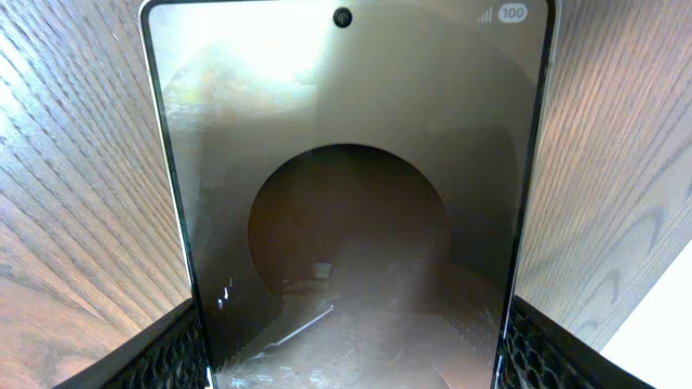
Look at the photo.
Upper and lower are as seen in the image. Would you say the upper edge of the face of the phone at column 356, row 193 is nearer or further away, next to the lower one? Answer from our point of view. Nearer
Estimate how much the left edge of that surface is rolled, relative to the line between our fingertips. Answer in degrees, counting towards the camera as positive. -3
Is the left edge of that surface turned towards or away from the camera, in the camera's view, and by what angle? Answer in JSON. {"direction": "away", "degrees": 2}
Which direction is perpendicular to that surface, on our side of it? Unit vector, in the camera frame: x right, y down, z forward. [-0.06, 0.33, -0.94]
